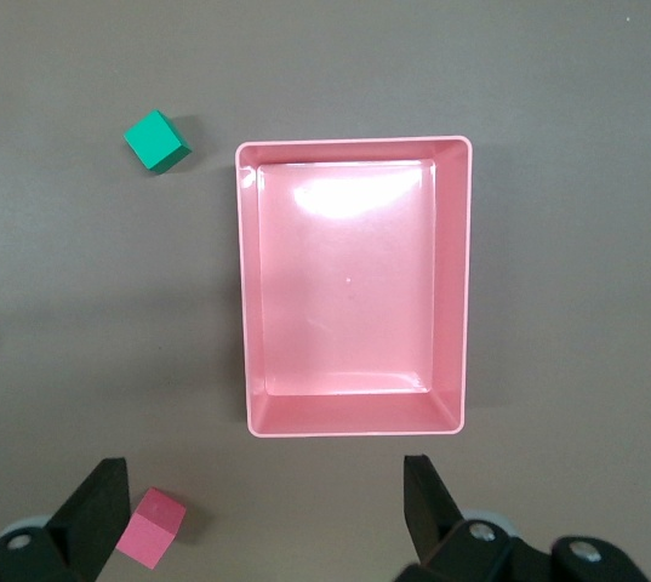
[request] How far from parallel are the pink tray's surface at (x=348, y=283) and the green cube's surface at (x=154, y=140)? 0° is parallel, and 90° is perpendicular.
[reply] 2°
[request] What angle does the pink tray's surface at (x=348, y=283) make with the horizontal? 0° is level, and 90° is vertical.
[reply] 0°
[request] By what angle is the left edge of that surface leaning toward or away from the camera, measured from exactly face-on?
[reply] toward the camera by 4°
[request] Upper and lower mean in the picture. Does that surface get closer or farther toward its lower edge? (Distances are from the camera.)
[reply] farther
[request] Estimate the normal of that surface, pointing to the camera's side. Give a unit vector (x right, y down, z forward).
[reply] (0.02, 0.16, -0.99)
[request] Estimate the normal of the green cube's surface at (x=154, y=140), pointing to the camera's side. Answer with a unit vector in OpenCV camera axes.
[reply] (0.03, 0.19, -0.98)
